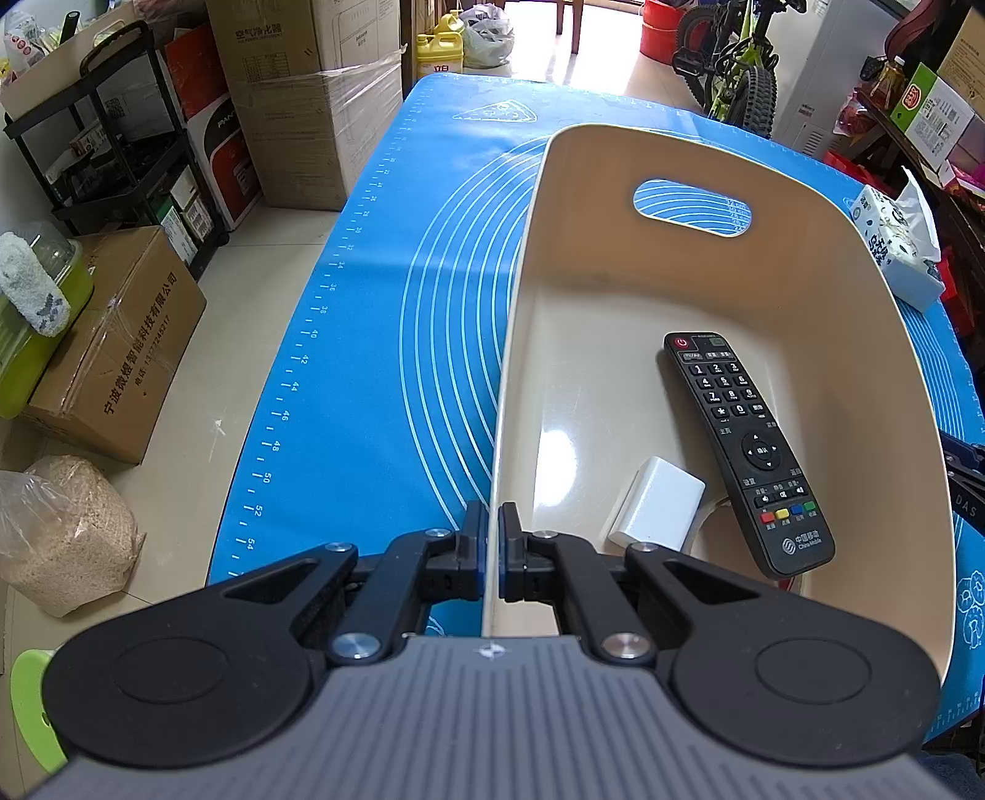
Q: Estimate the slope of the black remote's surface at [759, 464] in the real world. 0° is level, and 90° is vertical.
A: 14°.
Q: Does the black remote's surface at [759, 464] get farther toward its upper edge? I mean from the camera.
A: Yep.
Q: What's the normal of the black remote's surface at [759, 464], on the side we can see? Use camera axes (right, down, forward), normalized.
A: (-0.01, -0.64, -0.77)
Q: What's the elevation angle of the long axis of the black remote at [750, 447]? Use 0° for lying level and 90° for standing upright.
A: 13°.
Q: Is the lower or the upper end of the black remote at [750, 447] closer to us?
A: Lower.
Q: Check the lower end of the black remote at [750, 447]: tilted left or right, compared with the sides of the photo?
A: Right.
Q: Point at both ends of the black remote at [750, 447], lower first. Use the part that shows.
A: [801, 575] and [686, 323]
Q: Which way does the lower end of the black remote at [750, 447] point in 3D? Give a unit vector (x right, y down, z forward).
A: (0.10, 0.76, -0.64)
